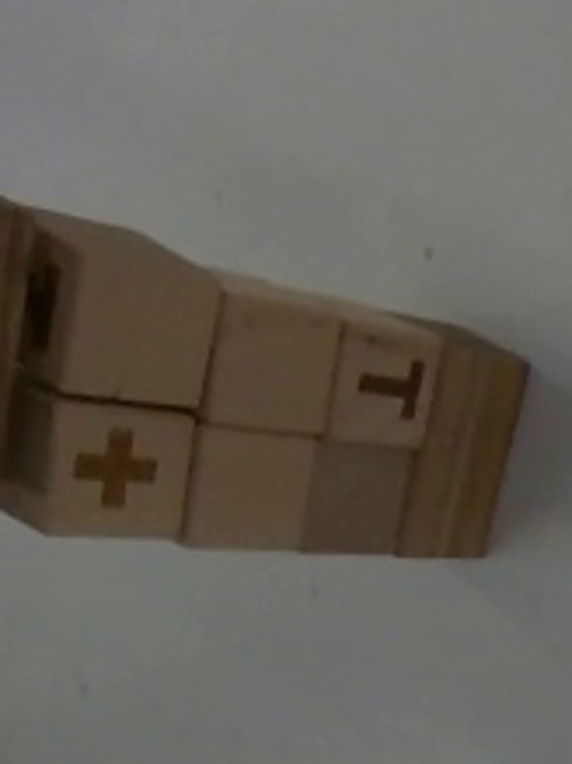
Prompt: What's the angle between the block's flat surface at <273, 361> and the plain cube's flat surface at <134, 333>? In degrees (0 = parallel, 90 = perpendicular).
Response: 2 deg

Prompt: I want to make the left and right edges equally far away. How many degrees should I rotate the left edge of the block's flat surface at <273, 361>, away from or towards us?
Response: turn it 35 deg away from us

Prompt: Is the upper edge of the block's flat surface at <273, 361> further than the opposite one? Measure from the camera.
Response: no

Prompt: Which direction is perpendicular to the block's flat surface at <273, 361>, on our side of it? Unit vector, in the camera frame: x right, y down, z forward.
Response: (0.56, 0.26, -0.78)

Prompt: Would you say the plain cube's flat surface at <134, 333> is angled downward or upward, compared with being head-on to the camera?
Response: down

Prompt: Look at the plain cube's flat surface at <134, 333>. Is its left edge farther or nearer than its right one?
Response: nearer

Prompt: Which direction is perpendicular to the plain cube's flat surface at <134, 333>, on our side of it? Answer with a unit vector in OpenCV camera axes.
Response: (0.56, 0.29, -0.77)

